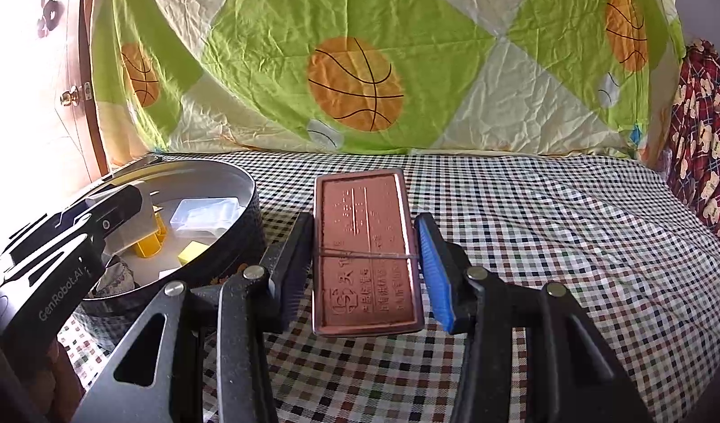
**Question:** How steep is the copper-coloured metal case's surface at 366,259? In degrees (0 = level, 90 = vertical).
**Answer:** 31°

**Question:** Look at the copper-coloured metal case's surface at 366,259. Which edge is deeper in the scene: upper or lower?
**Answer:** the upper edge

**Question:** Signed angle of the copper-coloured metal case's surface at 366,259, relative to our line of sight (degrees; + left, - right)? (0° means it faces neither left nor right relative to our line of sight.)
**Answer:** 4

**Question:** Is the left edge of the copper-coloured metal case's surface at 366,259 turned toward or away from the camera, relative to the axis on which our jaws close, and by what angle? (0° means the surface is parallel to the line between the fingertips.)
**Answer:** 5° away from the camera

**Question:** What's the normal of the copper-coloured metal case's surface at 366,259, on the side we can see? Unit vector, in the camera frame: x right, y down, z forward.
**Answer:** (-0.09, -0.44, -0.89)

